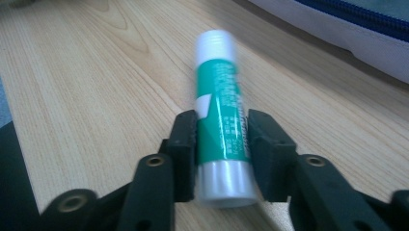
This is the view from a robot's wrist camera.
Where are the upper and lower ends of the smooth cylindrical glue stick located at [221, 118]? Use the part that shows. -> [213, 30] and [228, 207]
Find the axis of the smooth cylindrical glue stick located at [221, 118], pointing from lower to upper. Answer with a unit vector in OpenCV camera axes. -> (-0.03, -0.86, 0.50)
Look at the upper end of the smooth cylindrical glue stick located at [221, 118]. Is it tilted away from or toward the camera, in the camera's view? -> Away from the camera.
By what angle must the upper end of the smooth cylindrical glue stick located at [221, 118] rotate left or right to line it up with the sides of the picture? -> Turn it right by 5 deg.
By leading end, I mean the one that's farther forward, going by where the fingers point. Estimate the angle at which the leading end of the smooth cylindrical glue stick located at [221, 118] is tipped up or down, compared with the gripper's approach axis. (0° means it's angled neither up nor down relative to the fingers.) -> Up by 42 deg.
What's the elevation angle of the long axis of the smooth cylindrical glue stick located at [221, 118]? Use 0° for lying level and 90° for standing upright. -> 2 deg.
